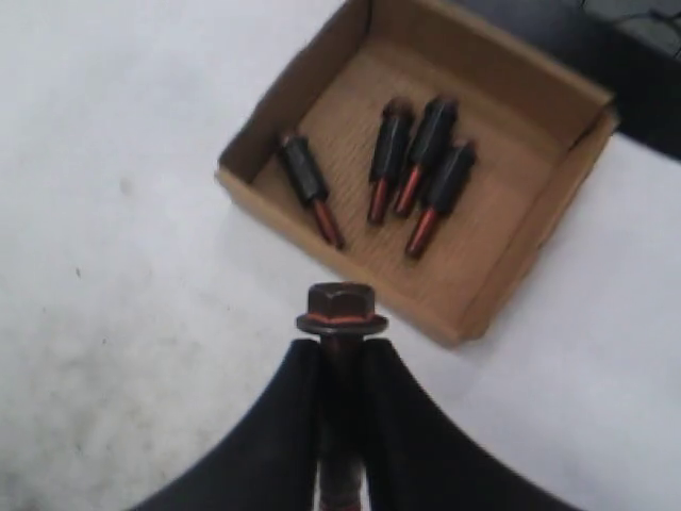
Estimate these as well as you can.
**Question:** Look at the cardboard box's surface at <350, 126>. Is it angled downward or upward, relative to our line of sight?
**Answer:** up

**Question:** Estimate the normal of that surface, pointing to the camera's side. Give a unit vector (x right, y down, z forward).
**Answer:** [-0.01, -0.28, -0.96]

